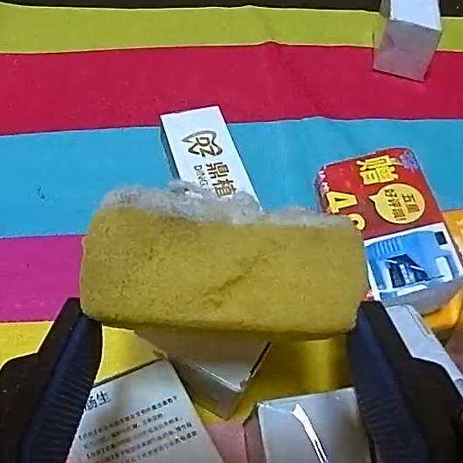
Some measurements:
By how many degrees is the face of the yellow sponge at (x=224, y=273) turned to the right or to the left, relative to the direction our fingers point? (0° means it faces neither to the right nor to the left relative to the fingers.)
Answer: to the right by 8°
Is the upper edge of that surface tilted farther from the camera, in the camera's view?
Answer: yes
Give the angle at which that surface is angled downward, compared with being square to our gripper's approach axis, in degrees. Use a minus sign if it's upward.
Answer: -38
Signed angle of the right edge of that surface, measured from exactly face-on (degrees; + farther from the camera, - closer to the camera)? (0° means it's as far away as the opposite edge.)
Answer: 7
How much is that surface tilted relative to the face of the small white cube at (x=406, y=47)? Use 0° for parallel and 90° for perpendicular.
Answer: 68°
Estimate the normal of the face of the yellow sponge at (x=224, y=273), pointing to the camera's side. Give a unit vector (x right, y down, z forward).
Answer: [0.14, -0.27, -0.95]
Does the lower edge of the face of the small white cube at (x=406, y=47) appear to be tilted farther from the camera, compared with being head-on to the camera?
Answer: yes
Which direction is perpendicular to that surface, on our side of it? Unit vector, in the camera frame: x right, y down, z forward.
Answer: [-0.22, 0.75, -0.63]
